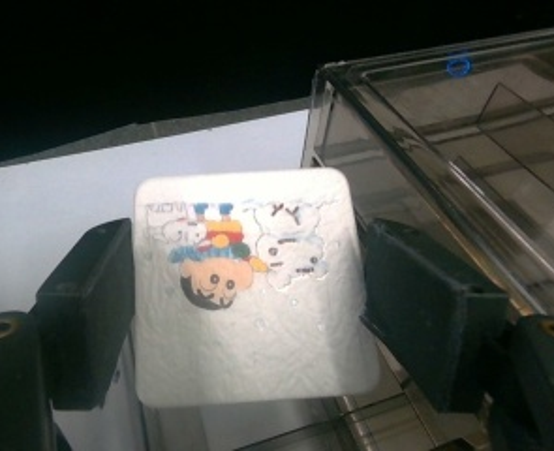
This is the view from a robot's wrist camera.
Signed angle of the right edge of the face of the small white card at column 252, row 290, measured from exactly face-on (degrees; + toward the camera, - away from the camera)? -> -7
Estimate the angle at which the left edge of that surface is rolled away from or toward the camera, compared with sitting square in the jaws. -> 1° toward
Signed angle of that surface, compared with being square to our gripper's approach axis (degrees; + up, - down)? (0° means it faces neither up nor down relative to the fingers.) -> 29
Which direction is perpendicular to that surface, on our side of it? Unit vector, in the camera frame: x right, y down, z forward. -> [0.18, -0.21, -0.96]
